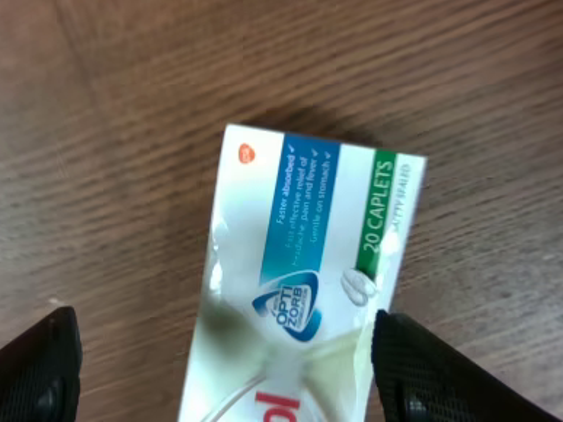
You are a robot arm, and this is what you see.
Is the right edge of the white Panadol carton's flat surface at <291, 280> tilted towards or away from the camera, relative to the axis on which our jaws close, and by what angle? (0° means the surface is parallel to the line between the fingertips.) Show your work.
Normal (right, down, forward): x=0.05, y=0.19, z=-0.98
Line between the fingertips: x=1.00, y=0.00, z=0.08
Result: 2 degrees towards the camera
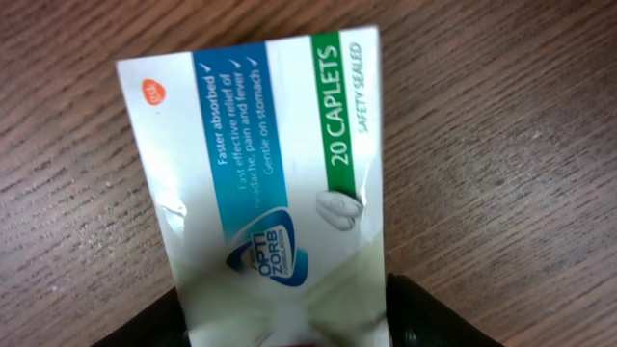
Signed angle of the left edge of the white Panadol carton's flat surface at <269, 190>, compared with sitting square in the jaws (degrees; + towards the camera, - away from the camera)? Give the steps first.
Normal (right, down, forward): x=0.03, y=0.26, z=-0.96
Line between the fingertips: x=1.00, y=0.01, z=0.00
Result: 2
